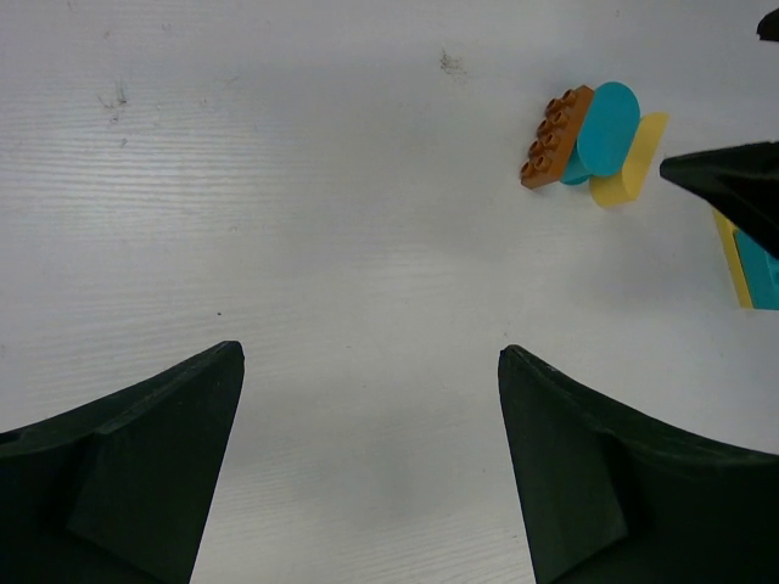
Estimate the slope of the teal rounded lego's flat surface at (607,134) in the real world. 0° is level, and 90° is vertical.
2 degrees
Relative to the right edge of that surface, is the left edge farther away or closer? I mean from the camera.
closer
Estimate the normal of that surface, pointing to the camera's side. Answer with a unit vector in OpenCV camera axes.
x=0.27, y=0.03, z=-0.96
